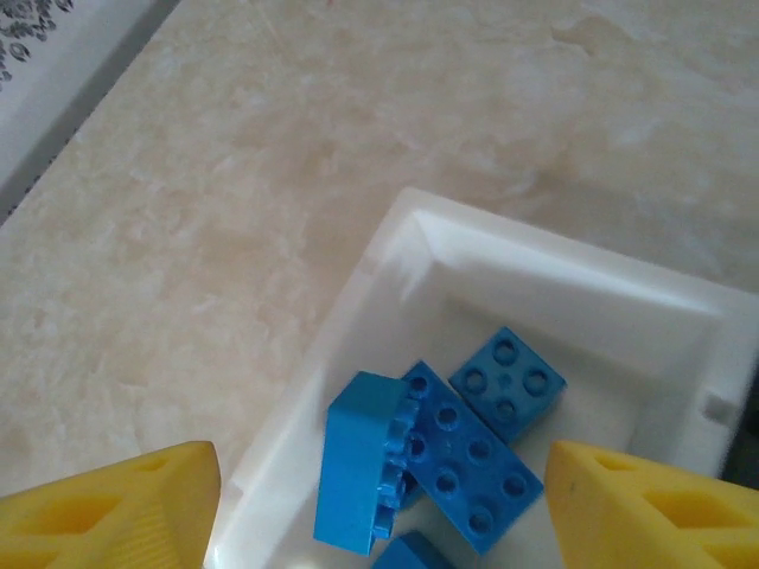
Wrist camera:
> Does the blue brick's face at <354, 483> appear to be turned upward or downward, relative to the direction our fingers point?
up
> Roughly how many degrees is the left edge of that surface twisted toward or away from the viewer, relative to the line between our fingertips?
17° away
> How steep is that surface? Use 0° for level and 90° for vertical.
28°
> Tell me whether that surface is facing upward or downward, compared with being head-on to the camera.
down
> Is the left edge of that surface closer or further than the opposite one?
further
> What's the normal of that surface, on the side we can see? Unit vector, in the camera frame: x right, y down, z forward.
[-0.28, 0.08, -0.96]
